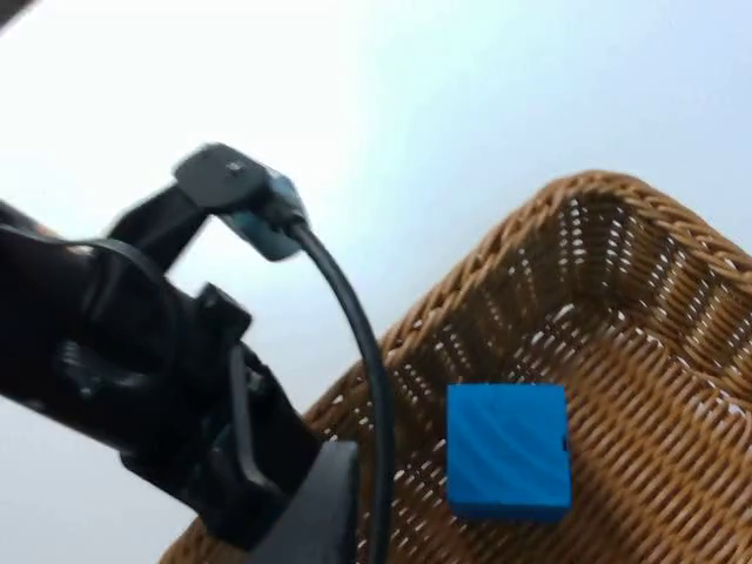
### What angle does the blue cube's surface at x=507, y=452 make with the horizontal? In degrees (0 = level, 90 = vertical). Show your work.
Normal (right, down, forward): x=-0.16, y=-0.37, z=-0.91
Up: x=-0.11, y=-0.36, z=-0.93
Result: 3 deg

